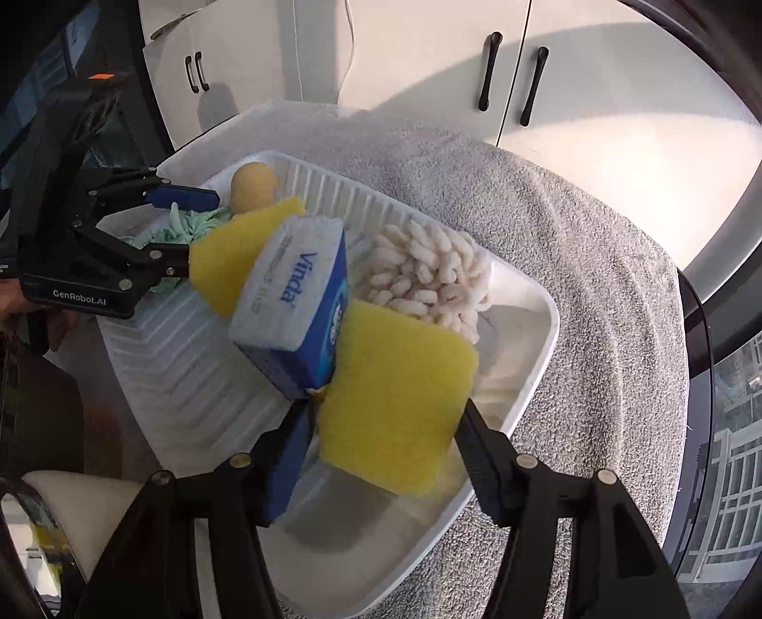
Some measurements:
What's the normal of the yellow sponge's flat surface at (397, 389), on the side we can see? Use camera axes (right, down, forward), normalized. x=-0.11, y=-0.37, z=-0.92
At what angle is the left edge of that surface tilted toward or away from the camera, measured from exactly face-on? Away by 3°.
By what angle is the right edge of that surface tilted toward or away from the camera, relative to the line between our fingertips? Toward by 6°.
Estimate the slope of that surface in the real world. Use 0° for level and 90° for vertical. 13°.
